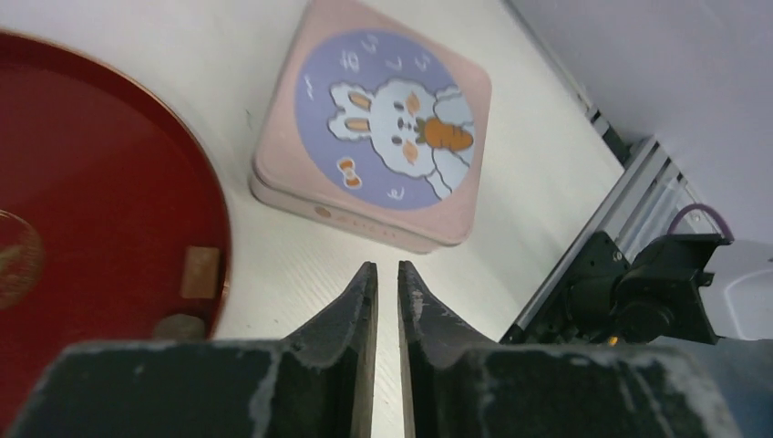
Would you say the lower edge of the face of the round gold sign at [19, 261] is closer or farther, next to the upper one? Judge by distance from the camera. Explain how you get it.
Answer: Normal (right, down, forward): [0.39, -0.23, -0.89]
Result: closer
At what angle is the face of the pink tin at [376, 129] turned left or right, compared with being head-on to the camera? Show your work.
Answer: Normal (right, down, forward): [0.37, -0.21, -0.90]
Result: right by 23°
